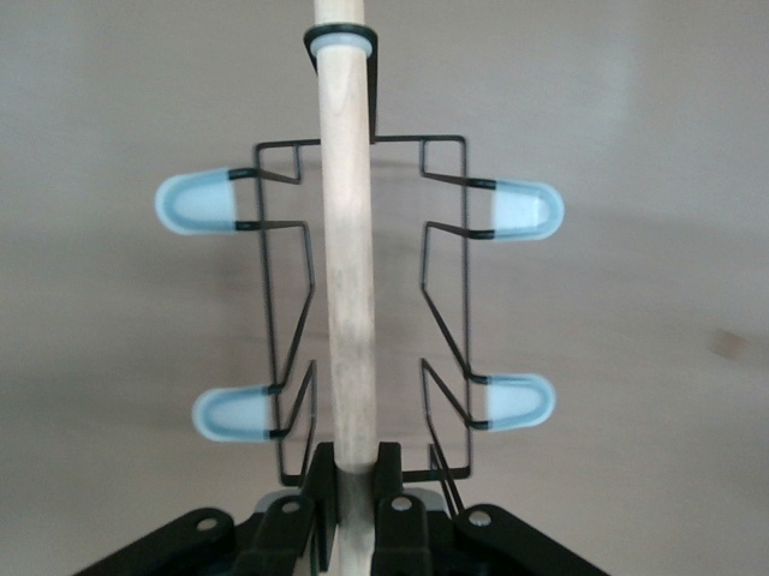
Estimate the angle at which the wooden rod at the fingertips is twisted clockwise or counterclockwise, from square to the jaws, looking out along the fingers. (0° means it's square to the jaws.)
0 deg
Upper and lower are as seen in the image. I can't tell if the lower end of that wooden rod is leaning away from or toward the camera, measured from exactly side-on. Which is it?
Away from the camera
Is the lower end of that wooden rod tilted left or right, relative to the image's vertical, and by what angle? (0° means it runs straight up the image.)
2 deg right
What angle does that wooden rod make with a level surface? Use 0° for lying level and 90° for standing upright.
4 deg
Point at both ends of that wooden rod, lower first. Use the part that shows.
<359, 575> and <343, 46>
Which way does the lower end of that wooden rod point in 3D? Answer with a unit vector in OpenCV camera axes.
x=0.02, y=0.99, z=0.11
